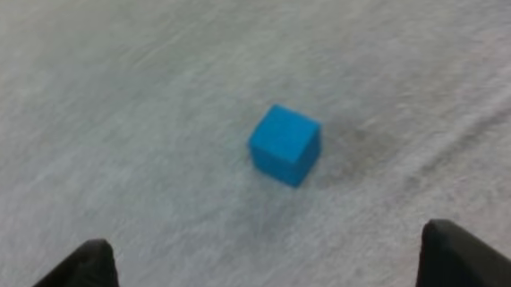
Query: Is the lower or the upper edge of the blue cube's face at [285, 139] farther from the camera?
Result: Upper
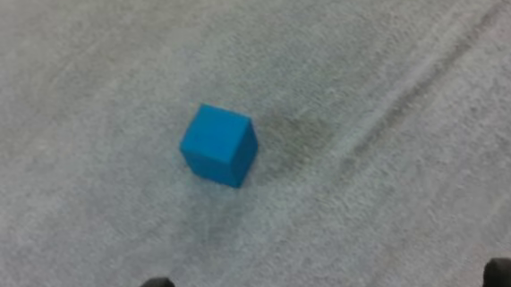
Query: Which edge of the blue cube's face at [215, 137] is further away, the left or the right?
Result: Left
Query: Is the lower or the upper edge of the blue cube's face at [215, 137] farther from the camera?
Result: Upper
